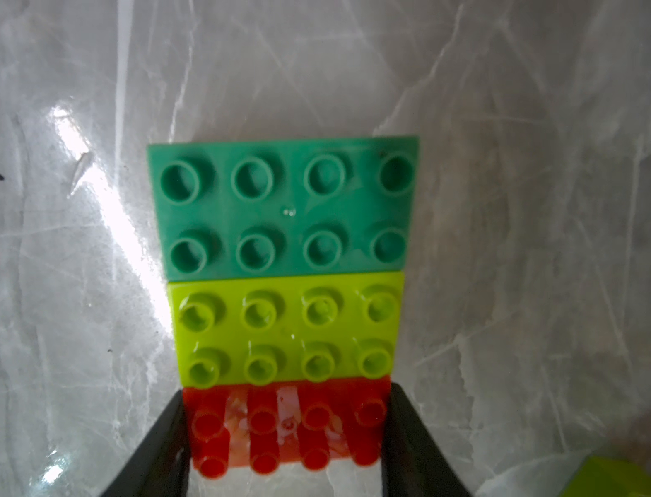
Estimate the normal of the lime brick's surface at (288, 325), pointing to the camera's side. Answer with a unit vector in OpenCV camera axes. [0.24, 0.30, -0.92]
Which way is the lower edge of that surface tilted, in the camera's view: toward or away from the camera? Away from the camera
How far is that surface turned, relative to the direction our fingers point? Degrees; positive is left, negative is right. -3
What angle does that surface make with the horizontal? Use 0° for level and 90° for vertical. 1°
